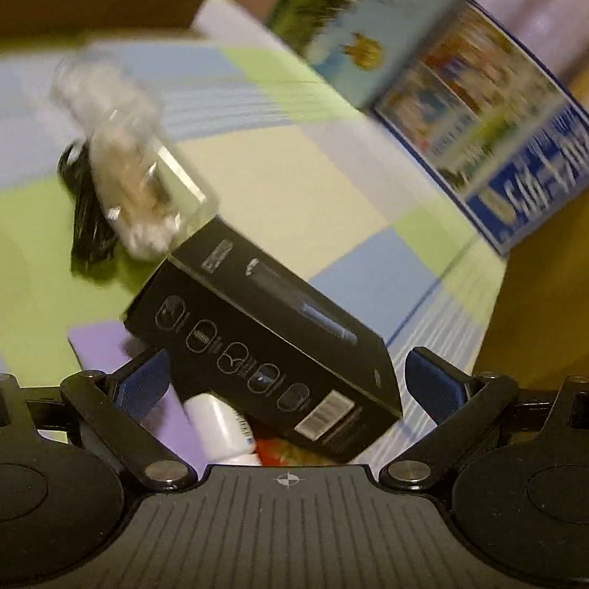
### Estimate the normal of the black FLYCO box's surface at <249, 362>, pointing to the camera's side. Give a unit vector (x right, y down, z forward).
[0.03, 0.32, -0.95]

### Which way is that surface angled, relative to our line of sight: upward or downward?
down

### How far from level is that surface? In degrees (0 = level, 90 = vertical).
60°

